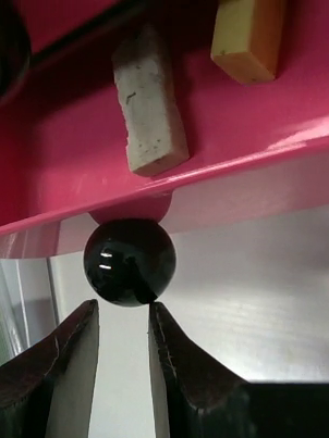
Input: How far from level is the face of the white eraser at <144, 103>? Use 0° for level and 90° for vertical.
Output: 7°
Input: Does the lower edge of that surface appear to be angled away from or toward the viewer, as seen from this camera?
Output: Toward the viewer
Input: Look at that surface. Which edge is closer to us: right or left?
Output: The right edge
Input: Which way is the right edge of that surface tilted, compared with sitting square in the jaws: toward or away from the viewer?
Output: Toward the viewer
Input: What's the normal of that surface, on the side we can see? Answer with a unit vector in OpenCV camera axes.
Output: (-0.50, -0.07, -0.87)
